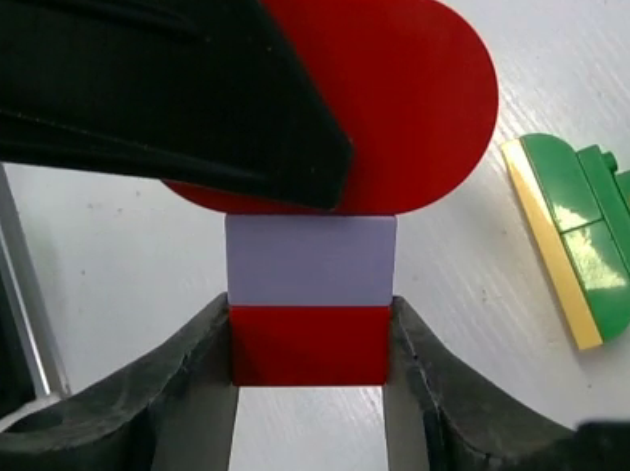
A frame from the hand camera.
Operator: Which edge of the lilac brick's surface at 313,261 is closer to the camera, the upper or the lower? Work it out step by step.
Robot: Normal (right, down, forward): x=-0.03, y=0.37, z=-0.93
Result: Upper.
